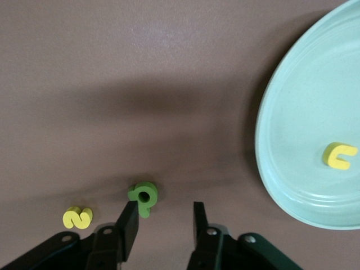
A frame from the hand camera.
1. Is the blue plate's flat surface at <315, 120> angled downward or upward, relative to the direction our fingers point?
down
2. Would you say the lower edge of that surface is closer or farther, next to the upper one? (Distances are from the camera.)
farther
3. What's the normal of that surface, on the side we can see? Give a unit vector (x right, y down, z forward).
x=0.06, y=0.29, z=-0.96
